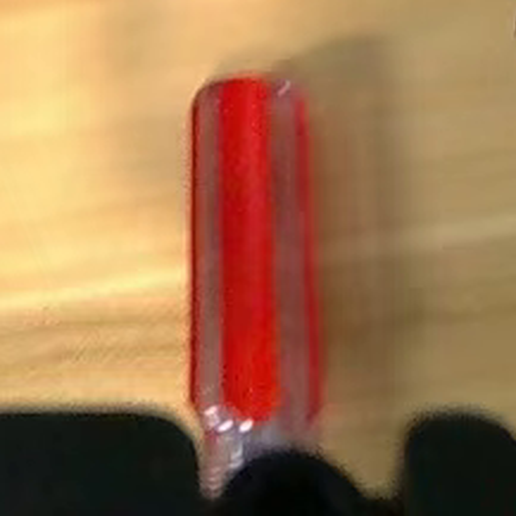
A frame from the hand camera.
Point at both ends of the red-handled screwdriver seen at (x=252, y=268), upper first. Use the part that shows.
(x=244, y=74) and (x=261, y=487)
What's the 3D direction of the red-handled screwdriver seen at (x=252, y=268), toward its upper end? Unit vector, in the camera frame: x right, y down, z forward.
x=-0.03, y=-0.98, z=0.21
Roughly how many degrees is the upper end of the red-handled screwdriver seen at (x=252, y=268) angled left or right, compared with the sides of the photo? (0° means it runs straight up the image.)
left by 2°
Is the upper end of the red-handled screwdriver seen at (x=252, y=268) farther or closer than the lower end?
farther
